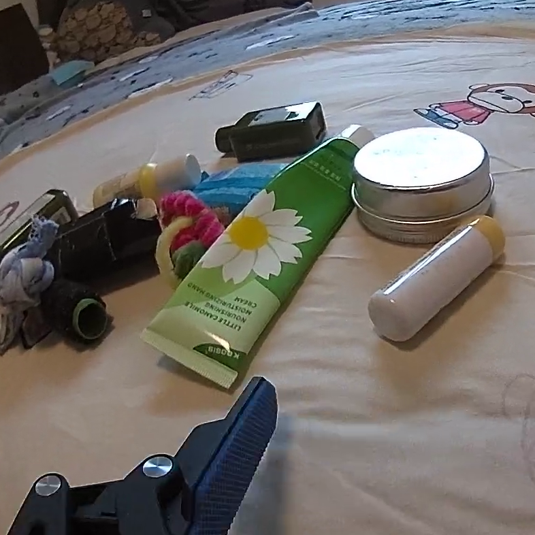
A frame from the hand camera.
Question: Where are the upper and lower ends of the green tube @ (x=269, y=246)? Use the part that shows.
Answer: (x=364, y=129) and (x=183, y=371)

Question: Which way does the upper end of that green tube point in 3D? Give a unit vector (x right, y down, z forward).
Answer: x=0.49, y=-0.68, z=0.54

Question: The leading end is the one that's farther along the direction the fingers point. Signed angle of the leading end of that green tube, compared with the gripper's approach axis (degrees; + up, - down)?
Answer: 32

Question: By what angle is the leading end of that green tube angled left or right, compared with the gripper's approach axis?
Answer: 20 degrees right.

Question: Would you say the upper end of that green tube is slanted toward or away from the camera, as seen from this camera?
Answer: Away from the camera.

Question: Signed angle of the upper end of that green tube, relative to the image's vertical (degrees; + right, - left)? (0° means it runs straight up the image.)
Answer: 37

